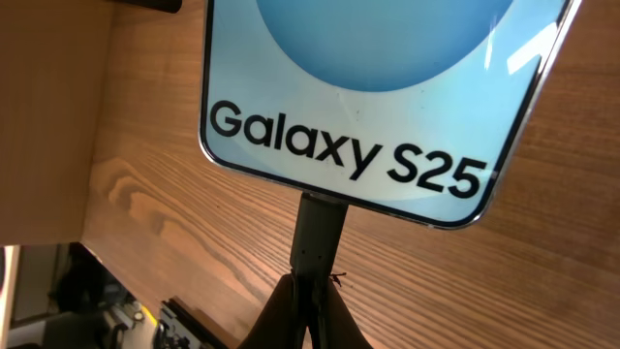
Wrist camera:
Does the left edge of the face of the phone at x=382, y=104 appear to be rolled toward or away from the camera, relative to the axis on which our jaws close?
away
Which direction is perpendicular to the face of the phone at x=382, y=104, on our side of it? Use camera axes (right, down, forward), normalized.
(-0.20, 0.30, -0.93)
